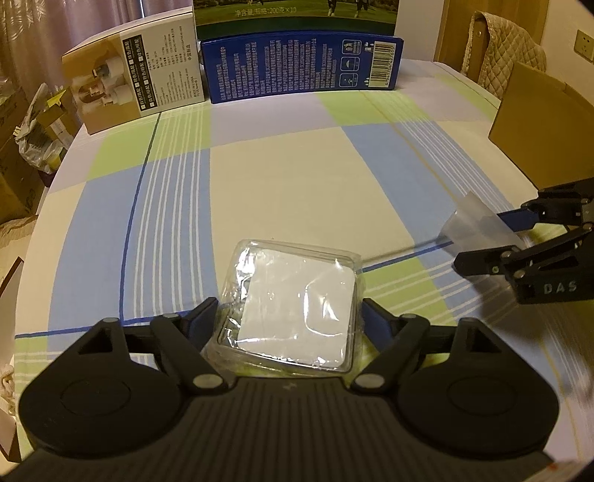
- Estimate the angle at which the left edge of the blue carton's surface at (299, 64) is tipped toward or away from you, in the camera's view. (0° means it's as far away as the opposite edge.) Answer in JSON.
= {"direction": "toward", "degrees": 17}
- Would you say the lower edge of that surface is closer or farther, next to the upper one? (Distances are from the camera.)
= Farther.
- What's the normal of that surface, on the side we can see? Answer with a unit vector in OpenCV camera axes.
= (0.26, 0.77, -0.58)
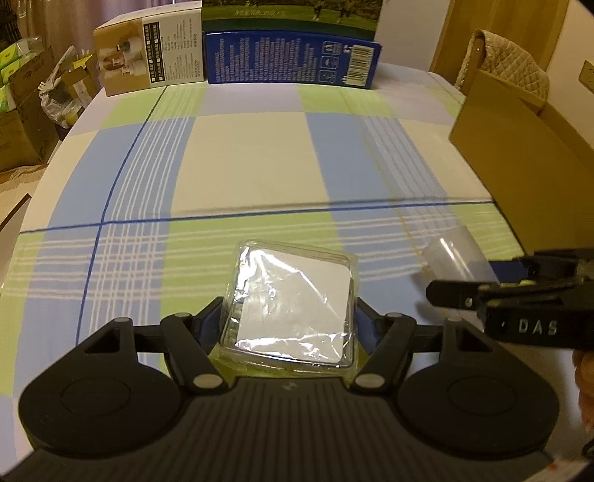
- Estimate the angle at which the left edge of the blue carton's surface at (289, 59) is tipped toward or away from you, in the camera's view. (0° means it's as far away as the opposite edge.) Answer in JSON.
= {"direction": "toward", "degrees": 7}
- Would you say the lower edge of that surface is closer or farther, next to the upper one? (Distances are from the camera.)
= Farther.
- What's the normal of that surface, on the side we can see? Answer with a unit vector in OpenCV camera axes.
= (0.14, 0.81, -0.57)
